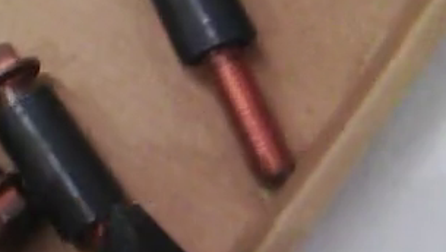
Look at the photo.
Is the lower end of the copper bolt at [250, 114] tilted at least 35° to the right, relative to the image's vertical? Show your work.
Ends: lower [281, 184]; upper [221, 48]
Result: No.
